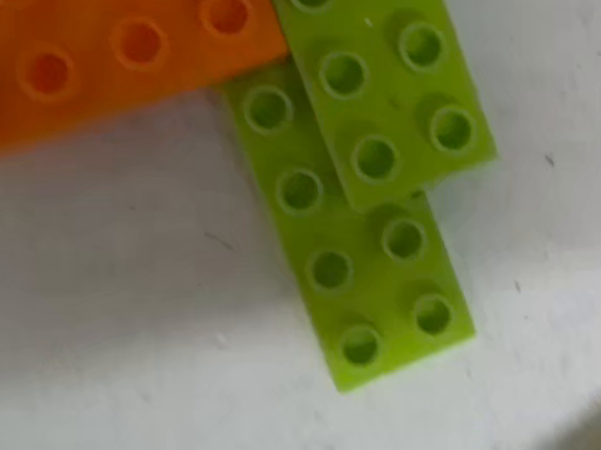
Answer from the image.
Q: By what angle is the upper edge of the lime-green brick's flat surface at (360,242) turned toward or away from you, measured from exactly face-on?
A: 2 degrees toward
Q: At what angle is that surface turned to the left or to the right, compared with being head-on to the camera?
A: 0 degrees
